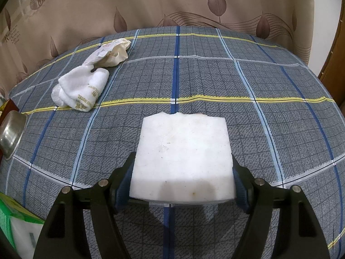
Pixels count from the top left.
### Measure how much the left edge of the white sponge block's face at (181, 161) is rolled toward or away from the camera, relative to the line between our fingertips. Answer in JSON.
{"direction": "toward", "degrees": 1}

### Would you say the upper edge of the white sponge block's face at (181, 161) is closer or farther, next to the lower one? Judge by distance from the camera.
farther

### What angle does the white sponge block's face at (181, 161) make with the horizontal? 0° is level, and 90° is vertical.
4 degrees

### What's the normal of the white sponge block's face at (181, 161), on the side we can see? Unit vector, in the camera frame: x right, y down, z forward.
(-0.02, -0.55, -0.83)

